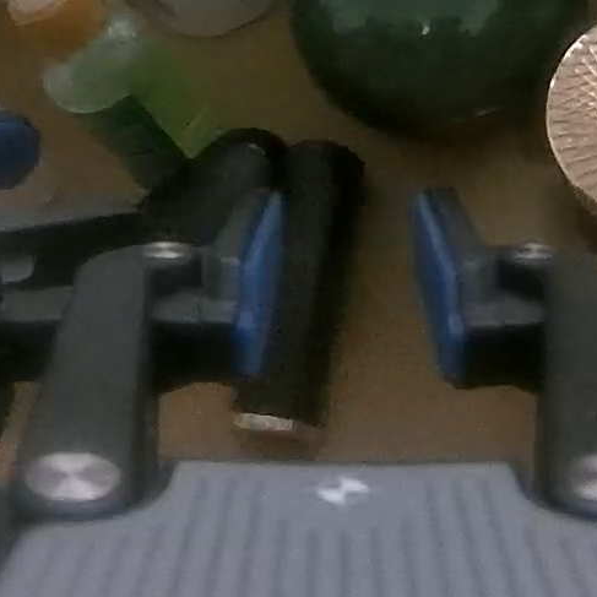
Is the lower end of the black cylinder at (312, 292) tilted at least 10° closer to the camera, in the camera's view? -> yep
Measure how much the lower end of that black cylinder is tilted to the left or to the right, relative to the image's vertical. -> left by 7°
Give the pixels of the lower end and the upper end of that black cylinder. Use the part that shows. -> (294, 442) and (331, 141)
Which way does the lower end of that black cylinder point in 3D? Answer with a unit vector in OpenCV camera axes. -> [-0.12, 0.92, -0.37]
